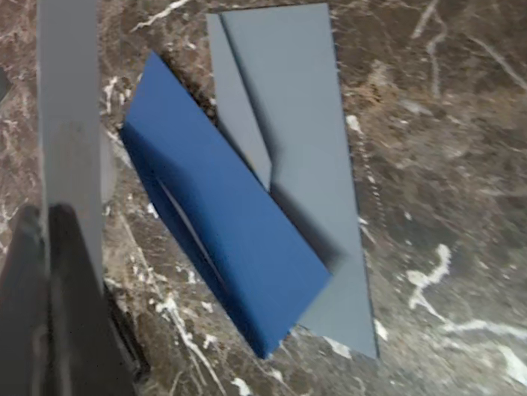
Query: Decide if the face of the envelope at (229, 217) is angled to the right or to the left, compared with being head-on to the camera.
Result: to the left
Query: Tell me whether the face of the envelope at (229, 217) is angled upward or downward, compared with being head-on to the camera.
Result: downward
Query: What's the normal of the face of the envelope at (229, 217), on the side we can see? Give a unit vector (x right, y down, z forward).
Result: (-0.63, 0.24, -0.74)
